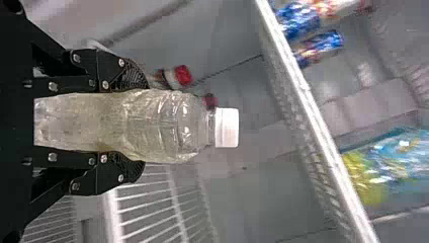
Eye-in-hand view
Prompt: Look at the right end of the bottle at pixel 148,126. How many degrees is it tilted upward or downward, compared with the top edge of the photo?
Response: Down by 3°

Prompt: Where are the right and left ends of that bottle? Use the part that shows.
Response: 237,130 and 33,121

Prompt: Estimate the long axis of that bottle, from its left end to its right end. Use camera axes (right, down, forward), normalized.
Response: (0.97, 0.05, 0.25)

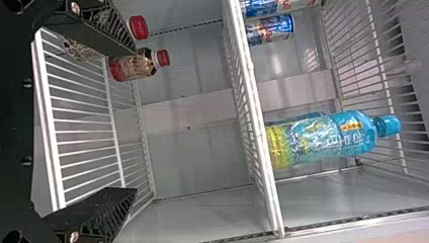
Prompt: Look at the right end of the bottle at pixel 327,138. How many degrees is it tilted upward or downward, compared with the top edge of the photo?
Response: Up by 11°

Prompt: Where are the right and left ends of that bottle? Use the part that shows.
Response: 400,124 and 268,149

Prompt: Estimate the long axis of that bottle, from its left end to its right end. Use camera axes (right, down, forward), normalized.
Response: (0.98, -0.19, -0.05)

